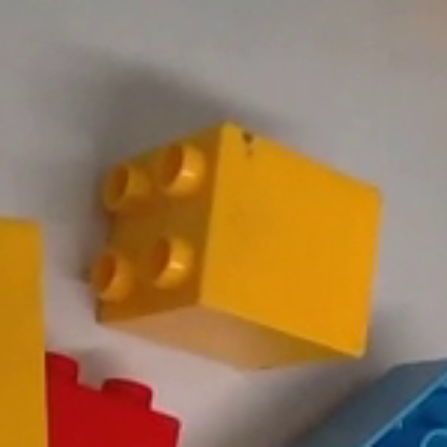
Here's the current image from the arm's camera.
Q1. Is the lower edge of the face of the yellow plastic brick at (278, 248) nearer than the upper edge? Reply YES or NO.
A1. YES

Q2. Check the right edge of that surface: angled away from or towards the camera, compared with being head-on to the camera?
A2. Away from the camera.

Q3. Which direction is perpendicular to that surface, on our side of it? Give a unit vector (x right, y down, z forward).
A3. x=0.62, y=-0.17, z=-0.77

